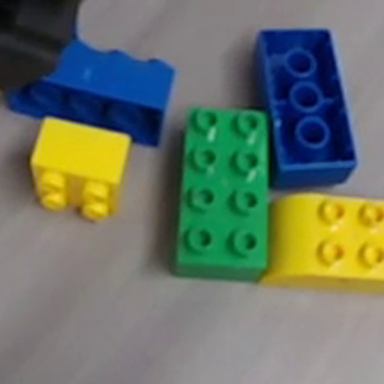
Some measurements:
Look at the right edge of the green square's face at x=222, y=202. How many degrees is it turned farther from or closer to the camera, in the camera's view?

Farther from the camera by 7°

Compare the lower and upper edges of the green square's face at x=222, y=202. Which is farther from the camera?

The upper edge

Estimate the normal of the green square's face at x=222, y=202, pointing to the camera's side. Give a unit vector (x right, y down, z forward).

[0.07, -0.39, -0.92]

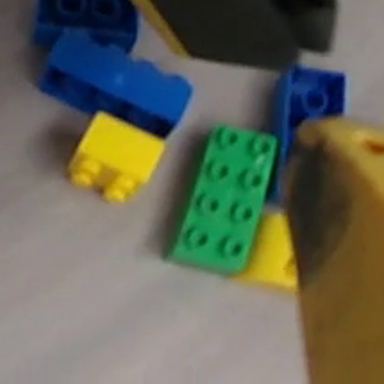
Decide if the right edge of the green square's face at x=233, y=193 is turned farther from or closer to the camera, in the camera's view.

Farther from the camera

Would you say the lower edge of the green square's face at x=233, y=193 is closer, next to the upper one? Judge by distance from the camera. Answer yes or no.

Yes

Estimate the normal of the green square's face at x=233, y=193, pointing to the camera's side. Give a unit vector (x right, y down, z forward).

[0.26, -0.27, -0.93]

